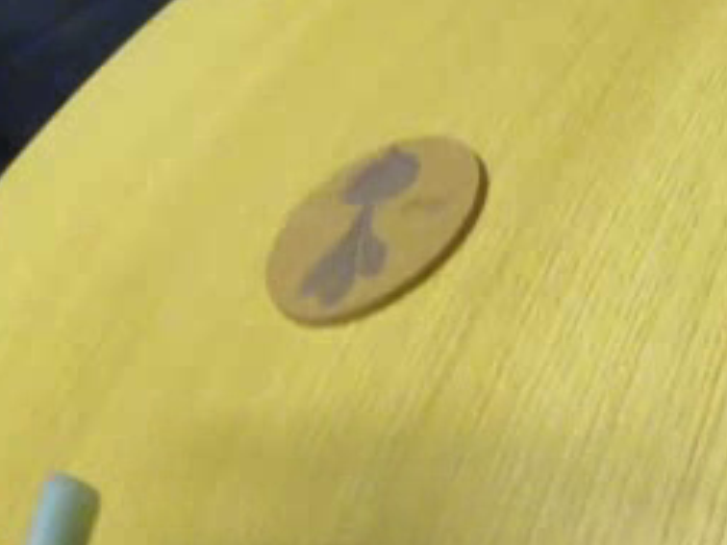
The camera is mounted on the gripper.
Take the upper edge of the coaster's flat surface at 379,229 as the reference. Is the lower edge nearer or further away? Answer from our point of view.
Nearer.
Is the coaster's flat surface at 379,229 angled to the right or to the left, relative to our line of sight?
To the left.
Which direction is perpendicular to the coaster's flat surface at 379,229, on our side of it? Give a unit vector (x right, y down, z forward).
x=-0.55, y=-0.58, z=-0.60
